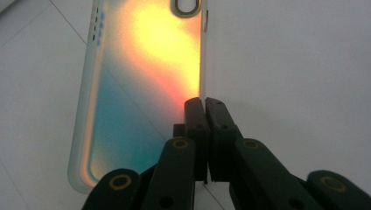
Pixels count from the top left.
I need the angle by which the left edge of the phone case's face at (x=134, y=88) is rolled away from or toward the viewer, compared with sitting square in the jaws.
7° away from the viewer
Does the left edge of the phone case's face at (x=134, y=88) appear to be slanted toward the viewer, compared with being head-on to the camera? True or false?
false
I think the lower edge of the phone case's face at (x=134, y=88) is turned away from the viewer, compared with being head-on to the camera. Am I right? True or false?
false
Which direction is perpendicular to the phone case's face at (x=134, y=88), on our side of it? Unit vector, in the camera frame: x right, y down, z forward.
x=-0.11, y=-0.16, z=-0.98
